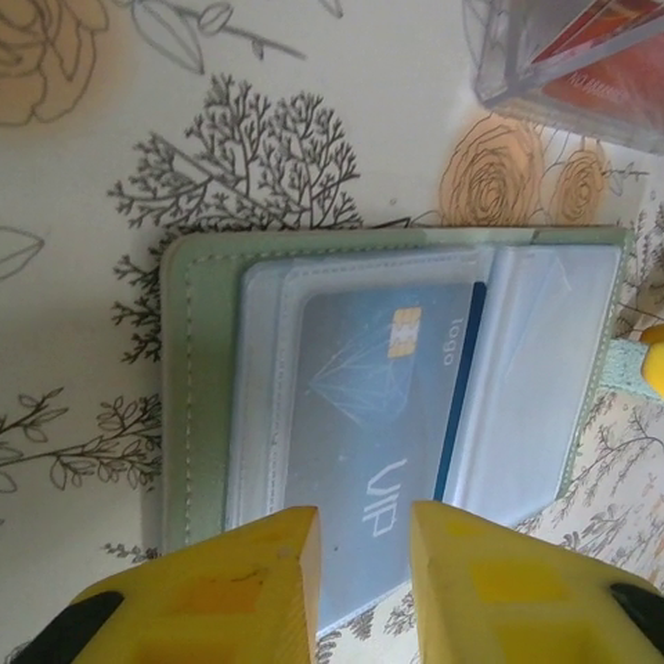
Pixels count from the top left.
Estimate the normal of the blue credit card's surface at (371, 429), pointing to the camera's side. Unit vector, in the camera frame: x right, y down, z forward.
x=0.60, y=0.30, z=-0.74
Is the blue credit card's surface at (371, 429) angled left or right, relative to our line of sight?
right
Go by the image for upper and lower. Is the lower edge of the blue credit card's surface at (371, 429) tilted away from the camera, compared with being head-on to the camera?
yes
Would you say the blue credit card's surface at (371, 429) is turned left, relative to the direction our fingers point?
no
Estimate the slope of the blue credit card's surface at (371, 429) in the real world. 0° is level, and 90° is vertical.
0°
